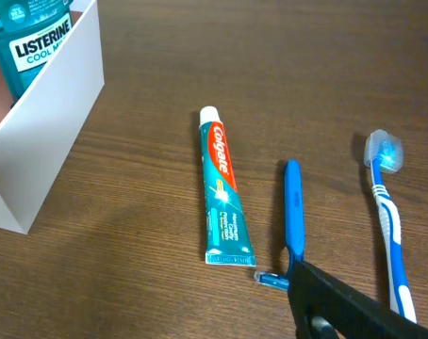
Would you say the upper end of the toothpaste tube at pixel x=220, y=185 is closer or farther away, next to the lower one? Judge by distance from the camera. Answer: farther away
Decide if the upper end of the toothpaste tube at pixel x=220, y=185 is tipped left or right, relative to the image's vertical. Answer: left
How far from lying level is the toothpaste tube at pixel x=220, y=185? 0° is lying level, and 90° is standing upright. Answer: 6°
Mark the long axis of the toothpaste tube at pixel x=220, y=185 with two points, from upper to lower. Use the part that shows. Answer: x=207, y=106 and x=233, y=267
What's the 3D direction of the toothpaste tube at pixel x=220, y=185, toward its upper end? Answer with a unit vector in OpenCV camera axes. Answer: [-0.12, -0.85, 0.52]
